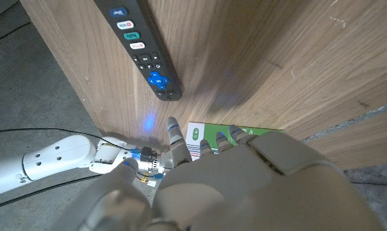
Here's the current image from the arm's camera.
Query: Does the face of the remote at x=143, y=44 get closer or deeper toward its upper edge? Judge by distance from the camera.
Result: Closer.
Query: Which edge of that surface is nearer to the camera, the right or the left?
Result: The right edge.
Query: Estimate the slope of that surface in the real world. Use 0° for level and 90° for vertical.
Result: 1°.
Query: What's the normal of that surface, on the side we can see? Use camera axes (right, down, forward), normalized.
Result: (-0.12, 0.84, -0.53)
